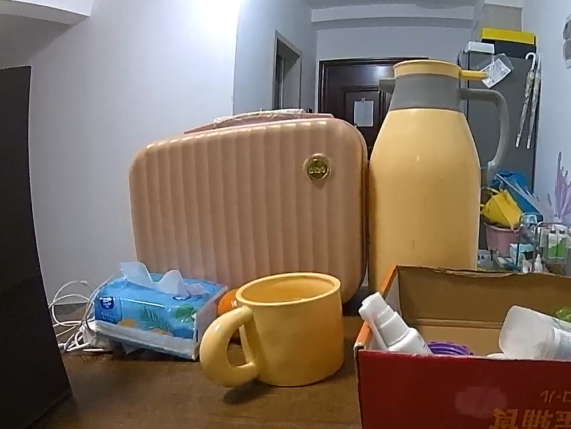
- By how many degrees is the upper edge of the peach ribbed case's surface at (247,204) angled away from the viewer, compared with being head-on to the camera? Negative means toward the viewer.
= -6
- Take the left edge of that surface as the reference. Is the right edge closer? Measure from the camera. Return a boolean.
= True
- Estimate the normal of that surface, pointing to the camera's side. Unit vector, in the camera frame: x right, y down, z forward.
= (-0.24, 0.12, -0.96)
